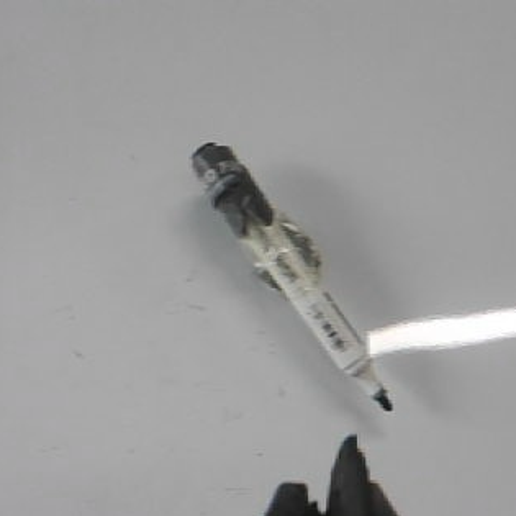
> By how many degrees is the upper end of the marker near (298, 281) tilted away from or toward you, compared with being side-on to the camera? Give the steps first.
Ends: upper (201, 146); lower (391, 409)
Axis, lower to upper (right, down, forward): x=-0.58, y=-0.81, z=0.09
Result: 2 degrees away from me
